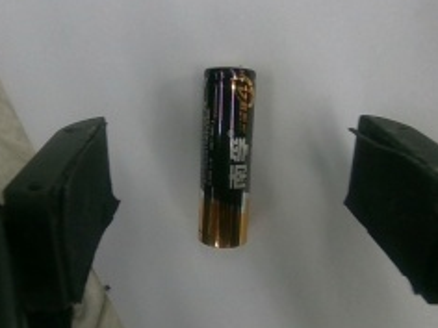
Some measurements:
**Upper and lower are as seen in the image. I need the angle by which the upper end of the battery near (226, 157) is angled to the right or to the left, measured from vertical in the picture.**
2° right

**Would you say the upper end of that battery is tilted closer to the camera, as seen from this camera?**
yes

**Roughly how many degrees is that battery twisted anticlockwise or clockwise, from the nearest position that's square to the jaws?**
1° clockwise

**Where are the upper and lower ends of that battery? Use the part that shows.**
(229, 68) and (223, 246)

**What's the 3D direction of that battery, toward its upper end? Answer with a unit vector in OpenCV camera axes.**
[0.03, -0.99, -0.16]

